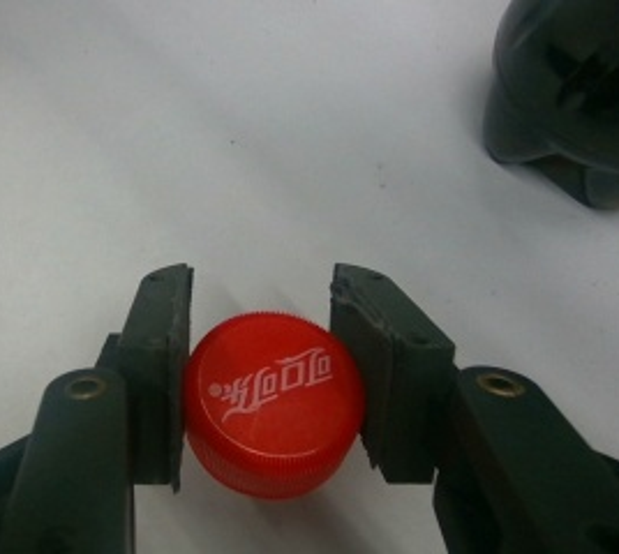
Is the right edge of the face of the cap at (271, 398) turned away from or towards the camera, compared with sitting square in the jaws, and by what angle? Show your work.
Normal (right, down, forward): x=0.14, y=-0.59, z=-0.80
Line between the fingertips: x=0.98, y=0.01, z=0.19
Result: towards the camera by 1 degree

